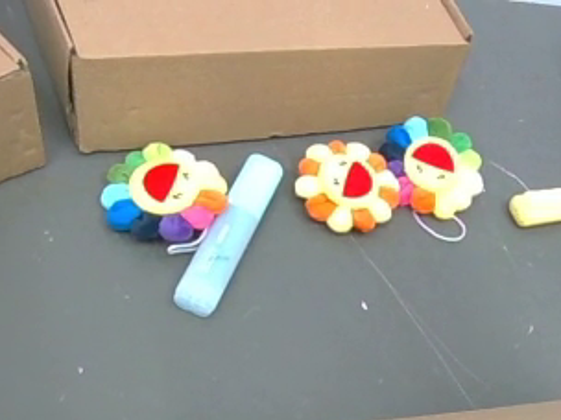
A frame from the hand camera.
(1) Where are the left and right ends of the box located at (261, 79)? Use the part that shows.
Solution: (45, 91) and (468, 69)
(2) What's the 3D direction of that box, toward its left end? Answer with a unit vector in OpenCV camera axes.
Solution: (-0.92, 0.13, -0.38)
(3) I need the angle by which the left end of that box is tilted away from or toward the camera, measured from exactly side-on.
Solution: Toward by 24 degrees
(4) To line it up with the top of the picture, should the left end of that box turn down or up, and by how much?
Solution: Turn it up by 3 degrees
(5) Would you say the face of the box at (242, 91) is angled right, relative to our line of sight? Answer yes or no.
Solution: Yes
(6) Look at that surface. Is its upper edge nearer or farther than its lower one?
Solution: Nearer
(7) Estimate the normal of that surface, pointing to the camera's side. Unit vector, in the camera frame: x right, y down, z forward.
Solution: (0.36, 0.66, -0.66)
